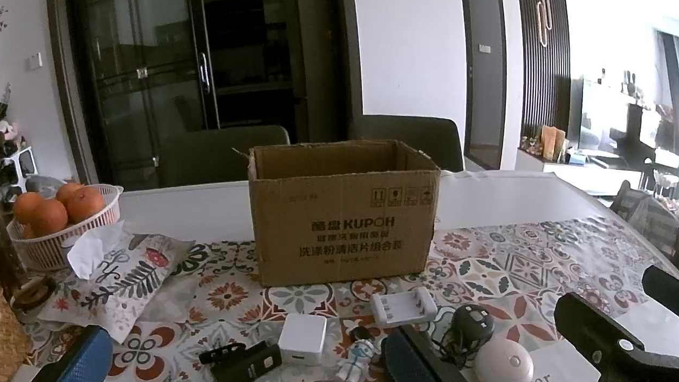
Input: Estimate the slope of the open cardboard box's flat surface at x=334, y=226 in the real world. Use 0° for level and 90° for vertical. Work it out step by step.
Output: Normal (right, down, forward): [0.18, 0.40, -0.90]
Up: [0.01, -0.93, -0.38]
Result: 88°.
